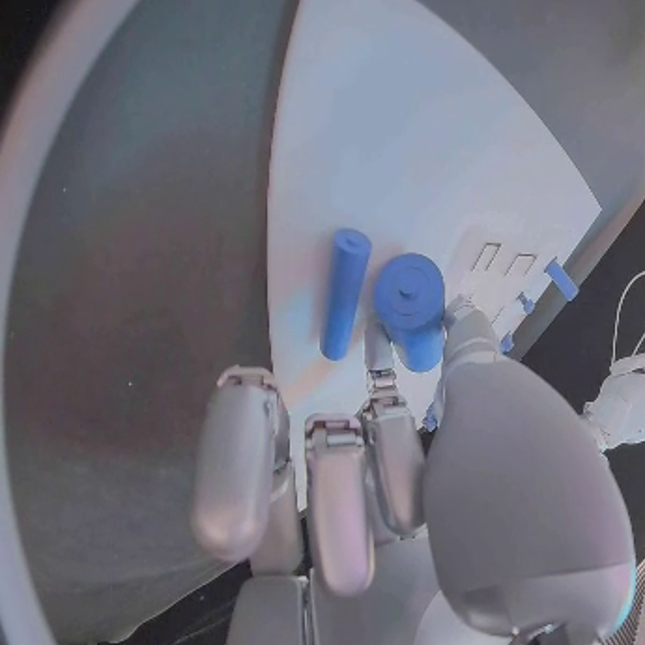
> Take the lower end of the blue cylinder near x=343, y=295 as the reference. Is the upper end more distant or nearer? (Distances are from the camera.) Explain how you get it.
Ends: upper x=355, y=231; lower x=334, y=360
Axis, lower to upper (right, down, forward): [0.08, -0.72, -0.69]
Result: Nearer
